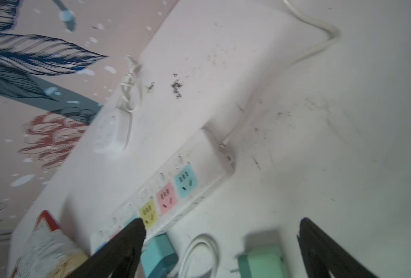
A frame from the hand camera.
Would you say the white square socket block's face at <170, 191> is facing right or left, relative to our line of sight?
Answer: left
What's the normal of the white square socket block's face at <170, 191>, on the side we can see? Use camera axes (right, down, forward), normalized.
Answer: [-0.55, -0.25, -0.79]
